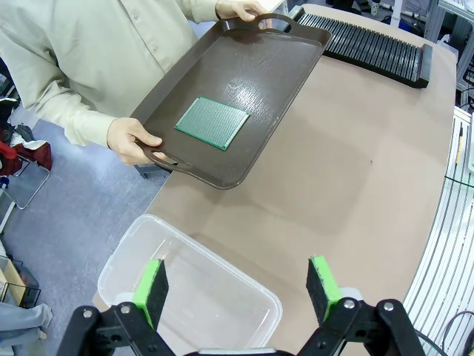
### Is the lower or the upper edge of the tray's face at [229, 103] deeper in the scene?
The upper edge

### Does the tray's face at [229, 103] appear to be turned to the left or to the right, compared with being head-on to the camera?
To the left

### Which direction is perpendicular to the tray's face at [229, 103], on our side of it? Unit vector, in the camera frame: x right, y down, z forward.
[-0.26, -0.42, -0.87]

